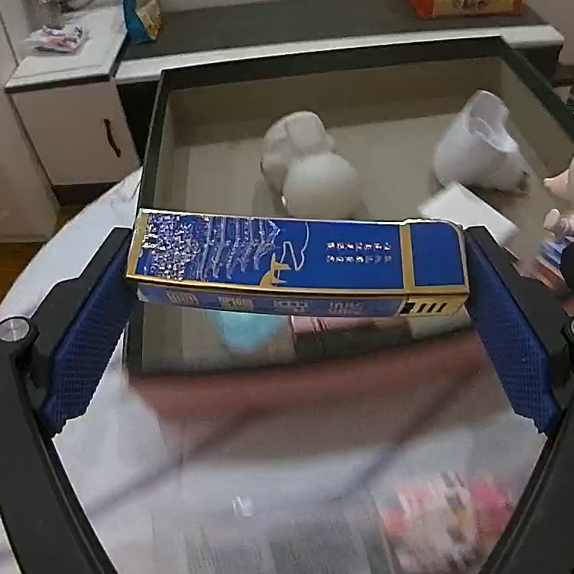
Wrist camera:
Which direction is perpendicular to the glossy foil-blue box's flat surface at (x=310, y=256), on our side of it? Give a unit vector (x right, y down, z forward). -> x=-0.02, y=-0.37, z=-0.93
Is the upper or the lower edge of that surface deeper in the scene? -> Upper.
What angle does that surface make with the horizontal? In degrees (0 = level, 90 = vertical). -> 11 degrees.
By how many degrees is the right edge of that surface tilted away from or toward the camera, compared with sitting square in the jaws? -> 1 degree toward.
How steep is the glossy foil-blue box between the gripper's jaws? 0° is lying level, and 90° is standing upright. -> 2 degrees.
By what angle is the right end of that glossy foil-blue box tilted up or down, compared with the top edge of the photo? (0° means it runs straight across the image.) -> 1 degree down.
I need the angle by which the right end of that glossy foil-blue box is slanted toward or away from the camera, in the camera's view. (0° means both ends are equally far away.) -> 1 degree toward.
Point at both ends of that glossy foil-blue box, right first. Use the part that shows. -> (x=468, y=265) and (x=127, y=258)
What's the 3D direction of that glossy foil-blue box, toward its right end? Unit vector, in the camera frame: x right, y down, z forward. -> x=1.00, y=0.03, z=-0.04
